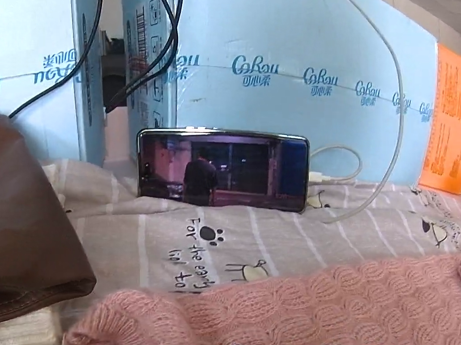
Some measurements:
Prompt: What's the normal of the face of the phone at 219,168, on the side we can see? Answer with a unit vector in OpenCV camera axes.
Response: x=0.22, y=0.04, z=-0.98

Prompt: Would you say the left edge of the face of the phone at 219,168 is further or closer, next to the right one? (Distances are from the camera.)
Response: Closer.

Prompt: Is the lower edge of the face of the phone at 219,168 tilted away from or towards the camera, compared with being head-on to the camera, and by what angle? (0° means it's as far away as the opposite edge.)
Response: Away by 2°.

